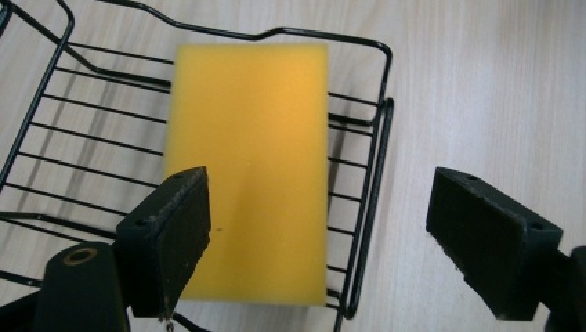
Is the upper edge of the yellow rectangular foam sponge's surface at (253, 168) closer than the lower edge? no
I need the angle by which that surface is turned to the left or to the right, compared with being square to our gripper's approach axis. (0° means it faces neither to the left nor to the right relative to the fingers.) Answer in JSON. {"direction": "left", "degrees": 3}
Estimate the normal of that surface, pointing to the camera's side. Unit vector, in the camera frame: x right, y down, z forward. [-0.05, -0.19, -0.98]
